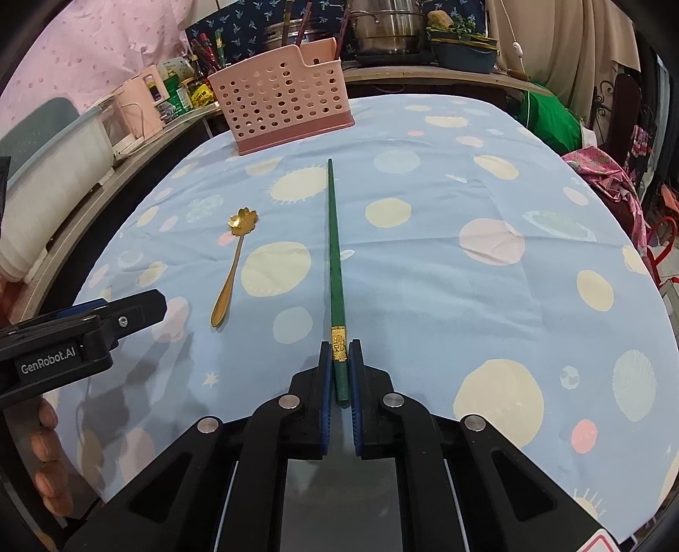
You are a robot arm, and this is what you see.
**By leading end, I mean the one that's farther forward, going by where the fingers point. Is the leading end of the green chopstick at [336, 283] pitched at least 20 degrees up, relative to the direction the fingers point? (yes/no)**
yes

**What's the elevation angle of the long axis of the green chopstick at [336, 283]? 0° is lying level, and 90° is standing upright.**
2 degrees

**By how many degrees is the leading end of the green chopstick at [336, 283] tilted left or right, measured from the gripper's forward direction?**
left by 4 degrees

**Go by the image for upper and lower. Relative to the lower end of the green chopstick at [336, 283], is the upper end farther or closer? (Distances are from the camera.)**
farther

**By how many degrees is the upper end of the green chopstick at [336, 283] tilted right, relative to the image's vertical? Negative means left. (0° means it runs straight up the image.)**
-3

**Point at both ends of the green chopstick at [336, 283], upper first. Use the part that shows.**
[329, 159] and [343, 408]

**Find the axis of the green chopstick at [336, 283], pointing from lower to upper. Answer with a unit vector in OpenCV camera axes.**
(-0.05, -0.75, 0.66)

